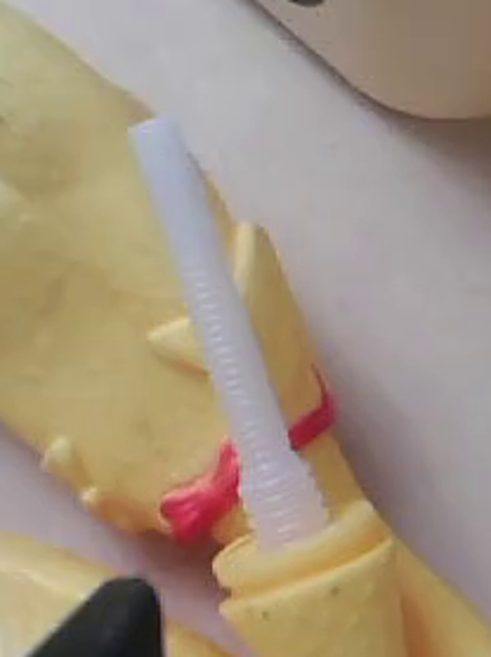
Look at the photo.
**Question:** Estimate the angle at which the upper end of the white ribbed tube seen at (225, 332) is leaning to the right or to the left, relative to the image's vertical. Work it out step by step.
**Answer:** Ends: upper (154, 118); lower (295, 542)
Result: to the left by 18 degrees

